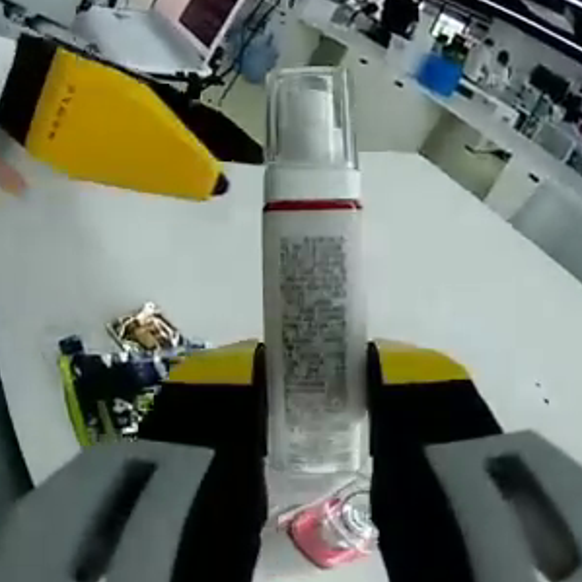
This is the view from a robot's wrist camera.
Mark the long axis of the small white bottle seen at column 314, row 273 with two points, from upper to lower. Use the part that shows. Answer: column 311, row 68 and column 318, row 475
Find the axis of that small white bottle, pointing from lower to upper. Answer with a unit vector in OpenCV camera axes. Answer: (-0.01, -1.00, -0.05)
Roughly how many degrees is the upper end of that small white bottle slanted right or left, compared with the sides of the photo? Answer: 1° left
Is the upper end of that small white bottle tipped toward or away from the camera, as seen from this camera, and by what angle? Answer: 1° toward the camera
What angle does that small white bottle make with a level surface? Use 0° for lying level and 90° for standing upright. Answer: 45°
